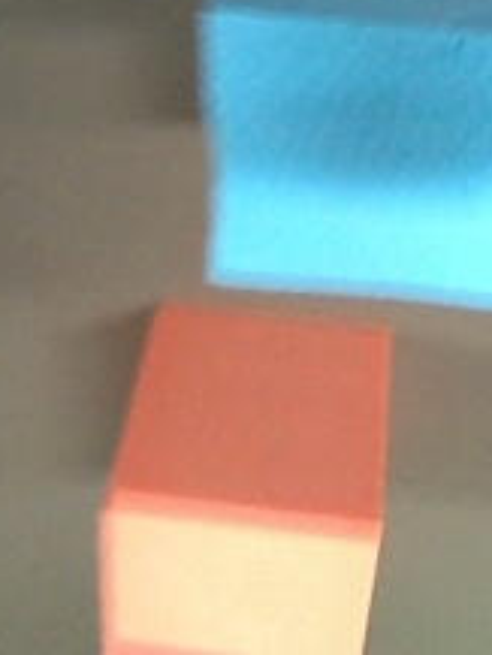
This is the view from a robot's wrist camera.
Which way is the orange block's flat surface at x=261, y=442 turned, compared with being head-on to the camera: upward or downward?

Upward.

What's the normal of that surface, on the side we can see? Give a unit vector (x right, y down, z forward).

(0.03, -0.68, -0.73)

